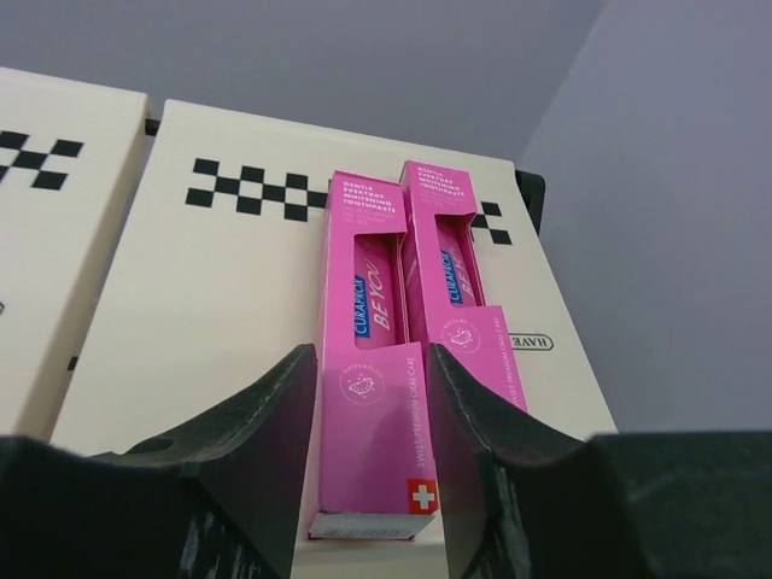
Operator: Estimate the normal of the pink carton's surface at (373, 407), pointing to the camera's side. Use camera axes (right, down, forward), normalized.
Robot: [0.24, -0.64, -0.73]
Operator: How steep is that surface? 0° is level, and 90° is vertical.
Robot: 2 degrees
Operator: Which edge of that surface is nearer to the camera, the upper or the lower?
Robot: lower
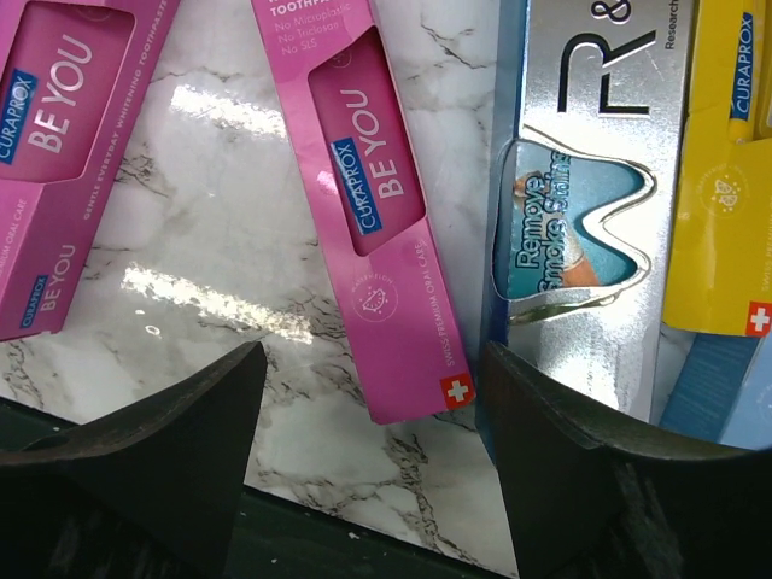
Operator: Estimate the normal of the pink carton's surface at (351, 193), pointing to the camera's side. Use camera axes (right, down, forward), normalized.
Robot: [-0.06, 0.06, -1.00]
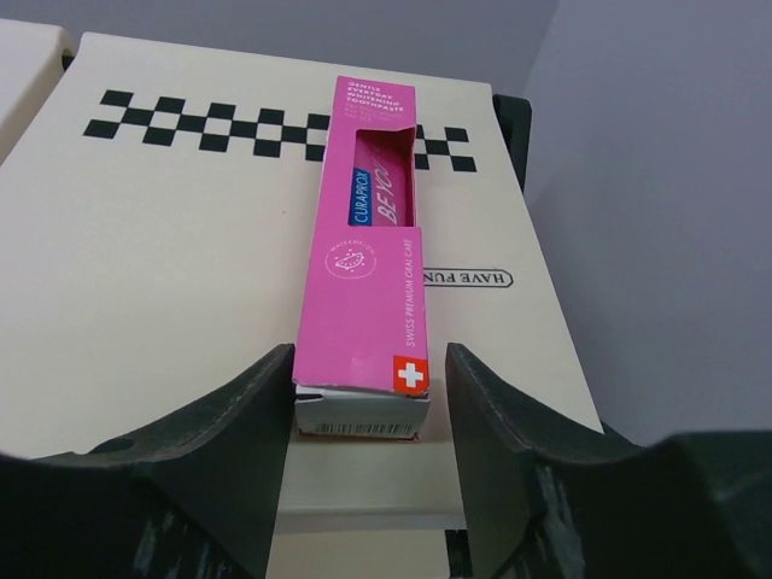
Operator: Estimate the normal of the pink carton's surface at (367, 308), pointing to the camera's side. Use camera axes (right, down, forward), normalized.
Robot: [0.07, -0.61, -0.79]
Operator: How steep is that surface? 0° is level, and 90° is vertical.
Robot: 5 degrees
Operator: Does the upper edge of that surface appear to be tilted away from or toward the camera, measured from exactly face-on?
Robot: away
